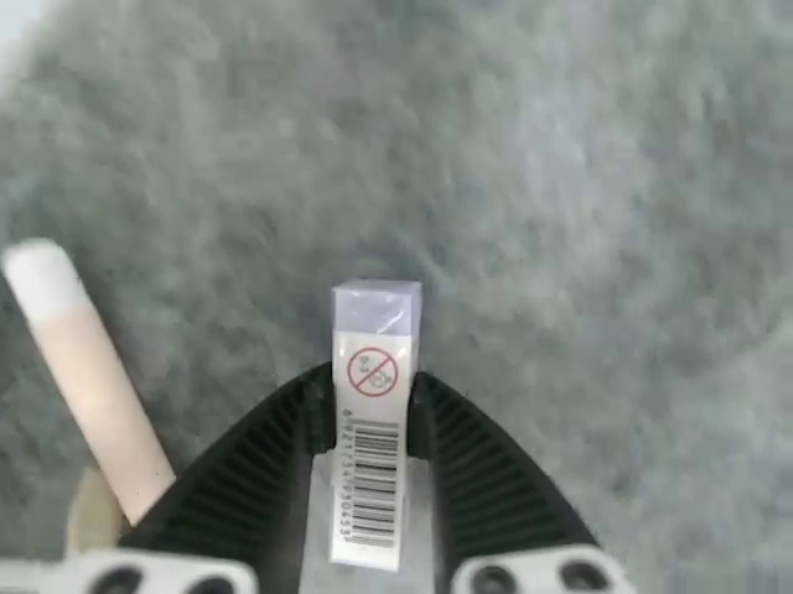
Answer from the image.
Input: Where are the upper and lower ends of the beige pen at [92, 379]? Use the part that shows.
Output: [23, 242] and [158, 510]
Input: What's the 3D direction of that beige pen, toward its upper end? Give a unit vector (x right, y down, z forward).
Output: [-0.32, -0.92, -0.23]
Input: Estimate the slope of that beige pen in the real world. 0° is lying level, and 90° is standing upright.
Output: 1°
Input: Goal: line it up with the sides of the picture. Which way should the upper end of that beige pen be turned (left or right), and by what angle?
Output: turn it 27° right
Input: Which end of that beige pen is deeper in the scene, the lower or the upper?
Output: lower
